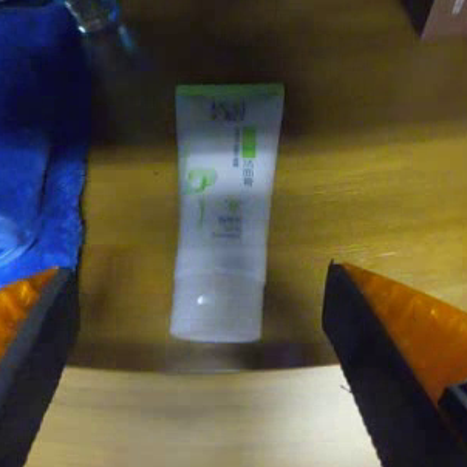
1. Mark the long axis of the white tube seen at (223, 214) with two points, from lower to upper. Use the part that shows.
(215, 344) and (229, 83)
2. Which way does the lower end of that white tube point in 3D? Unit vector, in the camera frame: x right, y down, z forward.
[-0.03, 0.96, -0.29]
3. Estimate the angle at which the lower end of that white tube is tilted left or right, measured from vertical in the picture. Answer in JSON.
{"direction": "left", "degrees": 3}
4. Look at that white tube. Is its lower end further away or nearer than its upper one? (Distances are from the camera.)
Nearer
